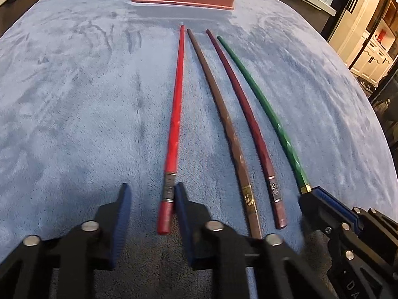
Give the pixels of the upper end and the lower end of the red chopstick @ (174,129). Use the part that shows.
(182,24) and (162,234)
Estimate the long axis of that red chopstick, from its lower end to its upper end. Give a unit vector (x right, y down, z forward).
x=0.02, y=-0.88, z=0.47
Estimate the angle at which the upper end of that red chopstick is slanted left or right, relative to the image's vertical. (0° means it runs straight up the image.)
5 degrees right.
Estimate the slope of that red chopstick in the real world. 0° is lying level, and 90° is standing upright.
0 degrees.
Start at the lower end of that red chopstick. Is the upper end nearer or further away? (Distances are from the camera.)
Further away.
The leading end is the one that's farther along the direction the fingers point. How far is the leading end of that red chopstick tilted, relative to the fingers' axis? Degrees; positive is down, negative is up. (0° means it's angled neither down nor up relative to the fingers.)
-44
